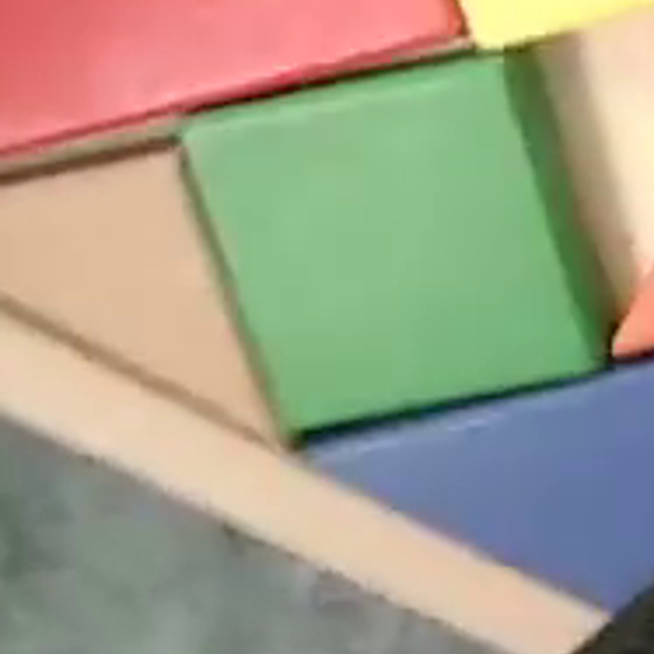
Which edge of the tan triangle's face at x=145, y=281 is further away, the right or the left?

the left edge

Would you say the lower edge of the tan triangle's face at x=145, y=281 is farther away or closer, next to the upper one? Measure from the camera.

farther away

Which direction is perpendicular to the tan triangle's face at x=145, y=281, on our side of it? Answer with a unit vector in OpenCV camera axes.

(-0.39, 0.35, -0.85)

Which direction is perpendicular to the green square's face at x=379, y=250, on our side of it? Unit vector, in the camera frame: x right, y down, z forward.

(-0.40, 0.36, -0.84)

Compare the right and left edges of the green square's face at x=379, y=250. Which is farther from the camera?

the left edge

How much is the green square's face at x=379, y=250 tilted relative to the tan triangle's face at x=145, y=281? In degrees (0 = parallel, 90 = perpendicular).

1 degree

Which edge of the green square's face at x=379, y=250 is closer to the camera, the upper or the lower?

the upper edge

